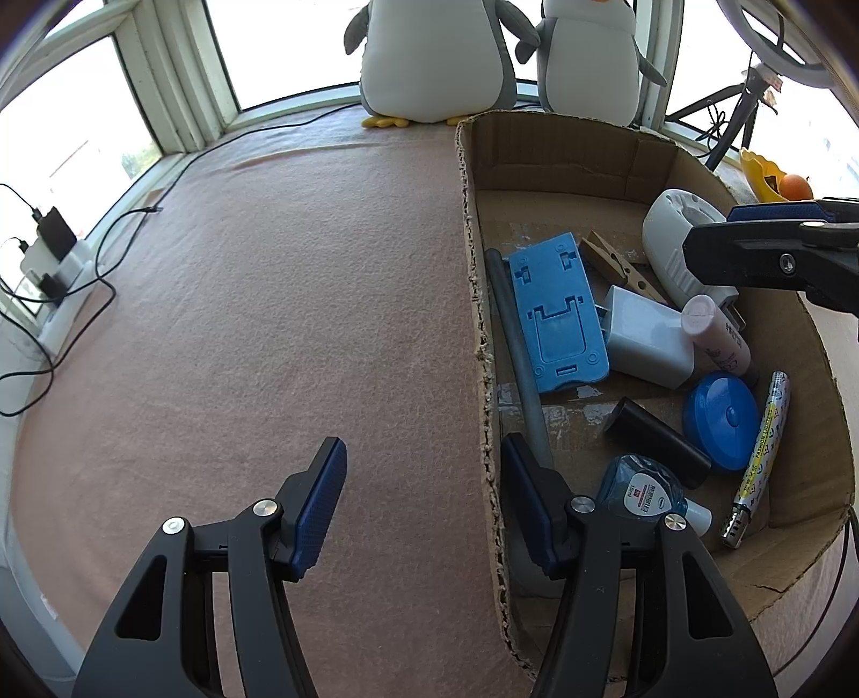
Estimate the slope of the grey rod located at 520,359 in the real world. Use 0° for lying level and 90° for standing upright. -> 1 degree
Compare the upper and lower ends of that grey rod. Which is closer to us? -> the lower end
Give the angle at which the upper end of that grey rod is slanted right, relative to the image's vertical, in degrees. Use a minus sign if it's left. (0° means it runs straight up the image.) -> -14
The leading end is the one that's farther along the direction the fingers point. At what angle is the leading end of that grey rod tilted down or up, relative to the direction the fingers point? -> 43 degrees up
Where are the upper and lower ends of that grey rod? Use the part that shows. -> 489,249 and 544,470
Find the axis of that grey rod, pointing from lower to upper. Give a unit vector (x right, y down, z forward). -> x=-0.08, y=-0.84, z=0.54
